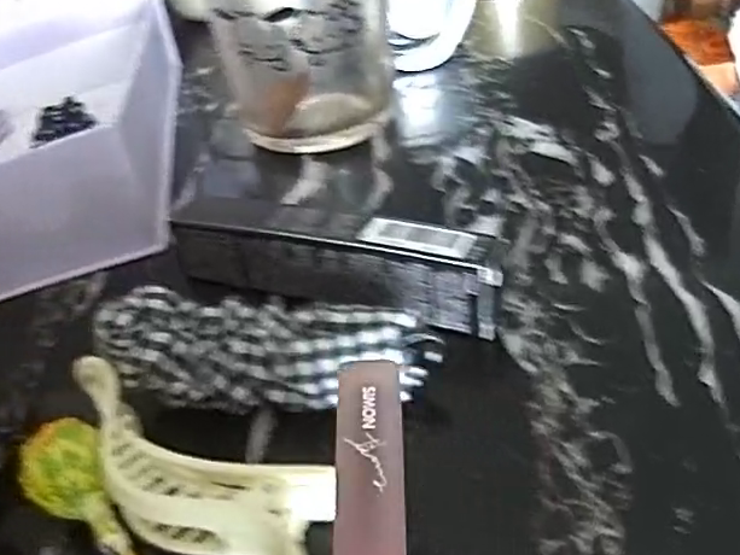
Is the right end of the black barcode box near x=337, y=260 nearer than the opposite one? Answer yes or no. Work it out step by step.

Ends: right x=505, y=293; left x=168, y=233
Axis, left to right (right, down, forward): [0.89, 0.17, -0.42]
Result: yes

